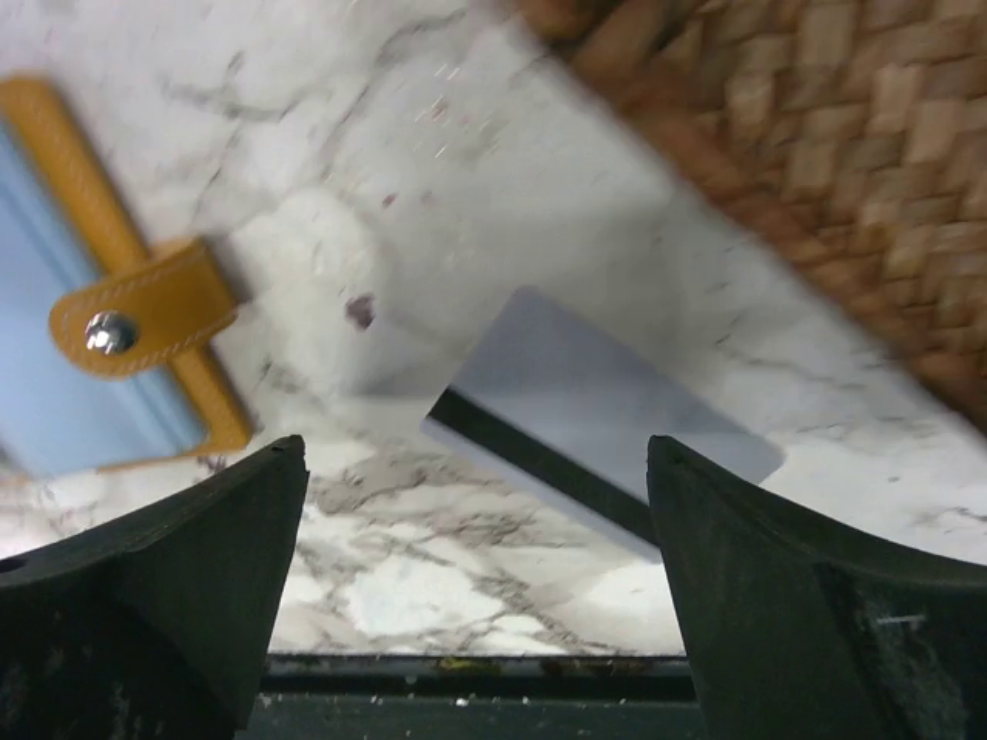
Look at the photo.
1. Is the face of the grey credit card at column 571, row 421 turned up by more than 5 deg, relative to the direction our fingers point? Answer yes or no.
Yes.
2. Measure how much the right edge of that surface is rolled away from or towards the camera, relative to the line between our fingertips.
Towards by 7 deg.
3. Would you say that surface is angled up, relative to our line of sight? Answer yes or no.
No.
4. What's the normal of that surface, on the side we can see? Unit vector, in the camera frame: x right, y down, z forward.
[-0.13, 0.51, -0.85]
